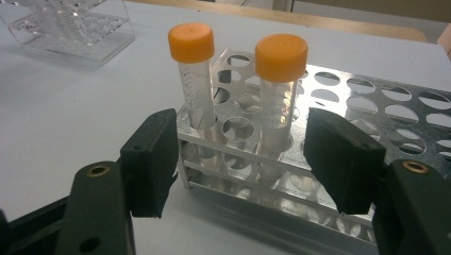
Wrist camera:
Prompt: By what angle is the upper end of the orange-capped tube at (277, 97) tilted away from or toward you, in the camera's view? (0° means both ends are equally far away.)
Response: 45° toward me

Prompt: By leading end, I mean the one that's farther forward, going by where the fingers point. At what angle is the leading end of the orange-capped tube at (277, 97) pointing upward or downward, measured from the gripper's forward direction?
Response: 60° downward

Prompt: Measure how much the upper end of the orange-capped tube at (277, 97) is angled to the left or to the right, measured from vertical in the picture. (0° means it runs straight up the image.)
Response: 1° to the right

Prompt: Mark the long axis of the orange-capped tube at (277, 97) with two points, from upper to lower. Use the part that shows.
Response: (278, 34) and (276, 157)

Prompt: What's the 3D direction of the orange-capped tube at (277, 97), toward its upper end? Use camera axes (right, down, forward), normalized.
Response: x=-0.15, y=-0.66, z=-0.74

